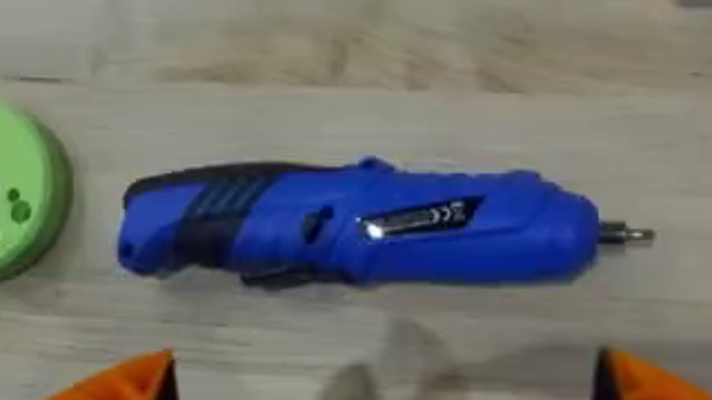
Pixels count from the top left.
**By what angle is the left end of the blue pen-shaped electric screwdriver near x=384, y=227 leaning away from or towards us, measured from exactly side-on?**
away from us by 9 degrees

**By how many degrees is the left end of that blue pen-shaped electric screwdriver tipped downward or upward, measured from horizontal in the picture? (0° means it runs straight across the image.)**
upward by 3 degrees

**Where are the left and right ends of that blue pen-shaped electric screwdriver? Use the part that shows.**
x=118, y=215 and x=652, y=240

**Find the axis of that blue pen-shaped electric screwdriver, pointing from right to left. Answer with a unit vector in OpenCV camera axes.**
x=-0.98, y=-0.04, z=0.17

